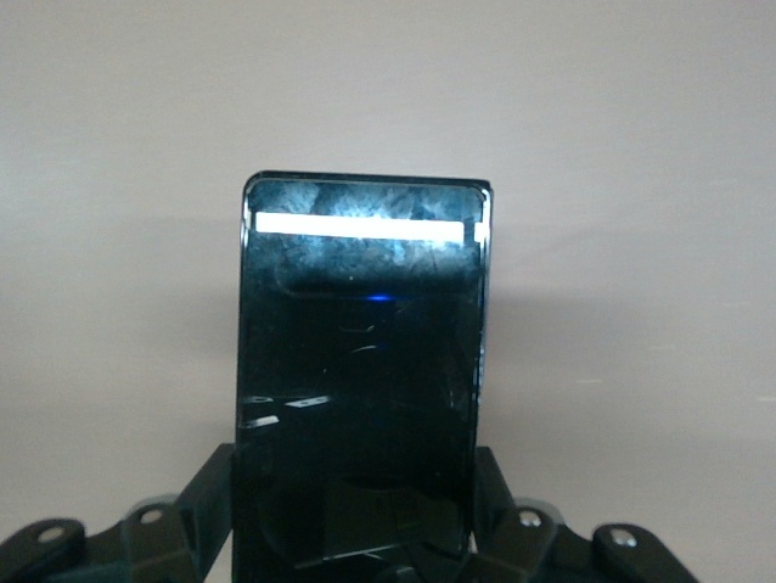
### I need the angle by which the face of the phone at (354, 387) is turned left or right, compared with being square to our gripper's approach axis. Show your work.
Normal (right, down, forward): (0.00, 0.07, -1.00)
Fingers: (-0.01, -0.11, 0.99)
Result: 0 degrees

